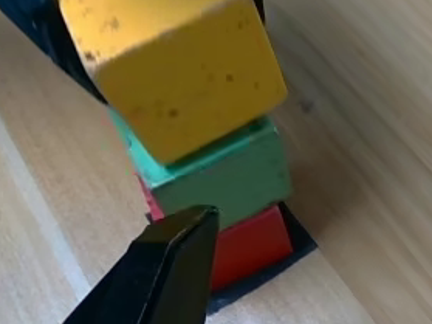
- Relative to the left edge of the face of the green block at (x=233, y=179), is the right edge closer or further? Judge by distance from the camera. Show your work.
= Normal (right, down, forward): x=0.40, y=0.69, z=-0.60
Result: Further
